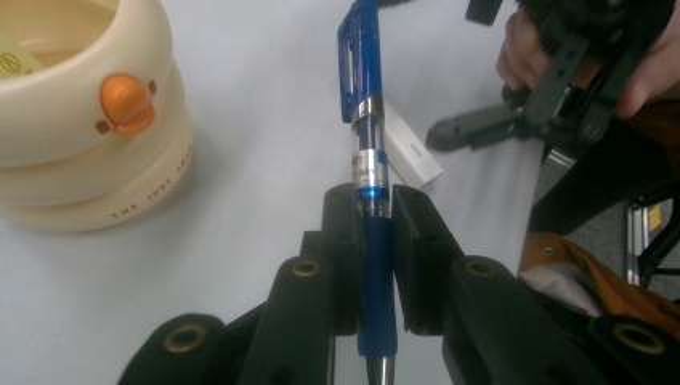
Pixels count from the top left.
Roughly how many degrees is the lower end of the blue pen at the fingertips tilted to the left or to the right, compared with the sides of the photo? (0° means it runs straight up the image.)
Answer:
5 deg right.
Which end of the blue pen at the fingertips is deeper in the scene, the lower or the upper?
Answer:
Upper.
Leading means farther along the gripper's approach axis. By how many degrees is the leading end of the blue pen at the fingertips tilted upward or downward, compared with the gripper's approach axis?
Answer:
56 deg up.
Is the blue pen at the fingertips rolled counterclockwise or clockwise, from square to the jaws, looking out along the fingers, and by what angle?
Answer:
4 deg CCW.
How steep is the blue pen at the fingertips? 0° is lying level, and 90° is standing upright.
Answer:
8 deg.
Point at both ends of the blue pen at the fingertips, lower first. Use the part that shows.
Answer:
(386, 384) and (355, 0)
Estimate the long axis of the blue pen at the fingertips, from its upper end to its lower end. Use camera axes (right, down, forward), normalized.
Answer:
(0.05, 0.96, -0.28)
